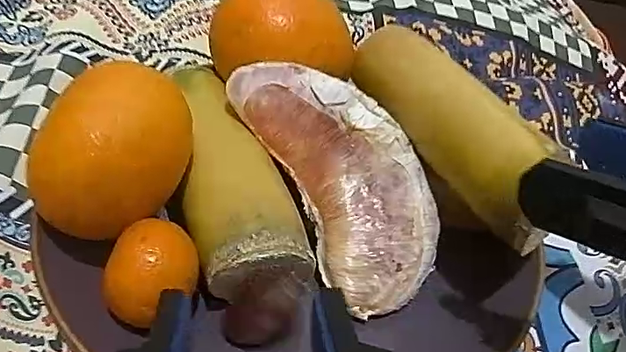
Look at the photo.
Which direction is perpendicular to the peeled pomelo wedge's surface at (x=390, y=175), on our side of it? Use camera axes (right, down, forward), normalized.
x=-0.02, y=-0.21, z=-0.98
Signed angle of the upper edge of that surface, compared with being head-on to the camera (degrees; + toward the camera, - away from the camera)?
-13
